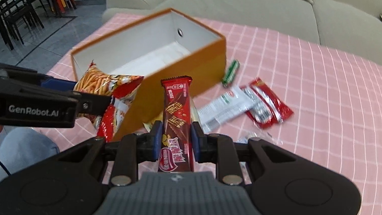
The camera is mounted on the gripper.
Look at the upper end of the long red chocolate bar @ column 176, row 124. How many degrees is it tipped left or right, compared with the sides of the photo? 1 degree right
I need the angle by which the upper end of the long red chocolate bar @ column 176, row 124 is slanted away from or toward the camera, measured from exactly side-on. 38 degrees away from the camera
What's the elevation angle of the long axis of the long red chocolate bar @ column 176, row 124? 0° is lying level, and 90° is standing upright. 4 degrees
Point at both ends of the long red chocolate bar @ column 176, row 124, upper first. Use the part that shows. column 177, row 75 and column 175, row 172
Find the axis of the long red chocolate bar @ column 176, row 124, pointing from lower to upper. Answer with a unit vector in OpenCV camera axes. (-0.04, -0.76, 0.65)
